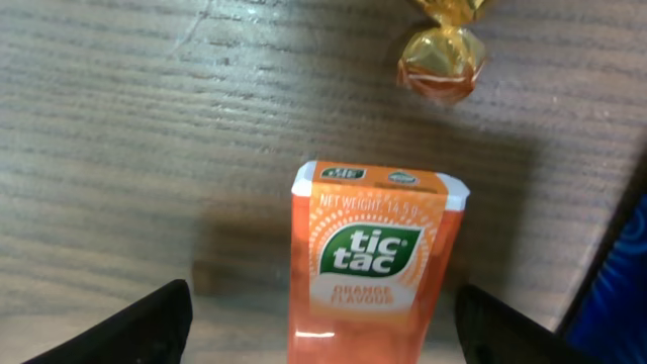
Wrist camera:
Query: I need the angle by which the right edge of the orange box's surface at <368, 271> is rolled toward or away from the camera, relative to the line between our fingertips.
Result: Away from the camera by 1°.
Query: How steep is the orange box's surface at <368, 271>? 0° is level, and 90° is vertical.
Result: 1°.
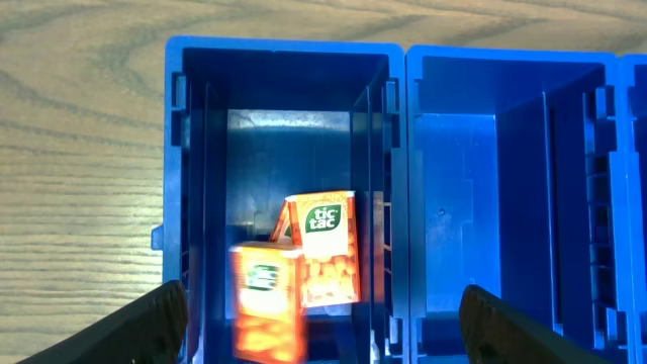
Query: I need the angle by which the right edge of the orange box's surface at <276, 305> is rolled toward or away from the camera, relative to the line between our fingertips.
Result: Toward the camera by 5°.
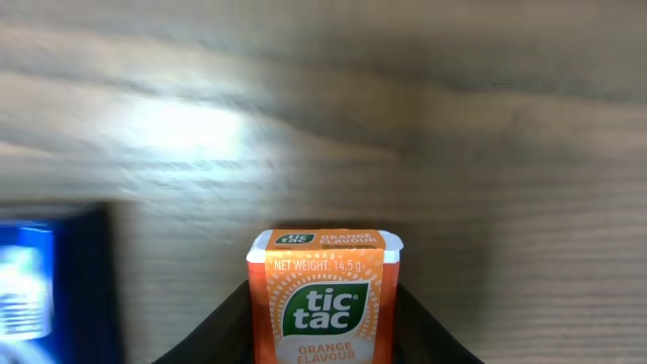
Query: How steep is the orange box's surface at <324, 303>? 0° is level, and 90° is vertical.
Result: 1°.
